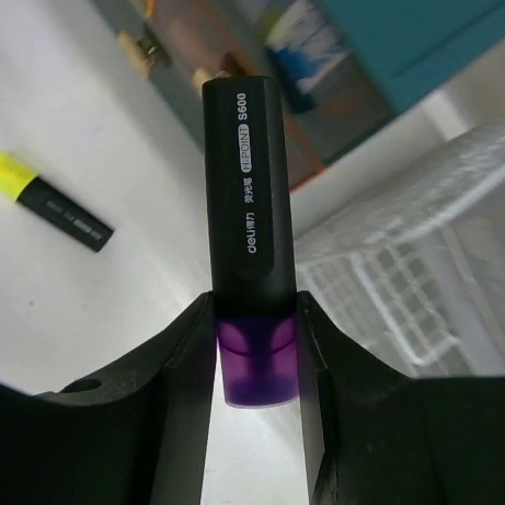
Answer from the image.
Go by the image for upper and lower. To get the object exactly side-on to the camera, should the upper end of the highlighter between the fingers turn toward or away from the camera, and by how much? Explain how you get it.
Ends: upper (240, 77); lower (263, 406)
Axis, lower to upper (right, down, forward): [-0.07, -1.00, -0.05]
Result: turn it away from the camera by 2°
